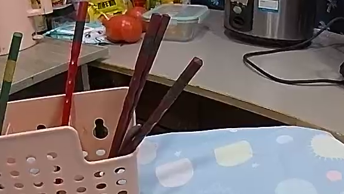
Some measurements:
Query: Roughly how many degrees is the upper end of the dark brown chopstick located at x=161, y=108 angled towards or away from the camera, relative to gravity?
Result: 22° towards
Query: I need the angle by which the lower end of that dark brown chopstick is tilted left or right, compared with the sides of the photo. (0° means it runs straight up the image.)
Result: 40° left
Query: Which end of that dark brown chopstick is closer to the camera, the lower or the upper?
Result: upper
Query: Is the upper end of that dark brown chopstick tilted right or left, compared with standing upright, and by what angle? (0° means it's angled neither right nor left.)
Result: 34° right
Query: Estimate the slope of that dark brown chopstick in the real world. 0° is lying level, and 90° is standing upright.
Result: 51°
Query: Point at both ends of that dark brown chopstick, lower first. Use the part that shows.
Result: x=120, y=157 and x=201, y=60
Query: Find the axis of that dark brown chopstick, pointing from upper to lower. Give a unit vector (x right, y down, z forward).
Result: x=-0.51, y=0.61, z=0.60
